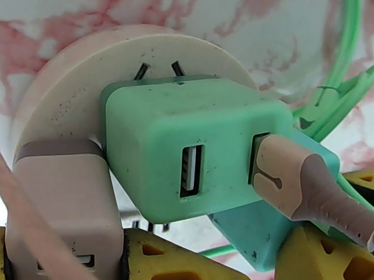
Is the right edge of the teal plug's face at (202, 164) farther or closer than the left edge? Farther.
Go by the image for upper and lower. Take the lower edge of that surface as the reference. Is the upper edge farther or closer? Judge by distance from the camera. Closer.
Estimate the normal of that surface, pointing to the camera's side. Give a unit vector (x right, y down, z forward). (0.40, 0.30, -0.87)
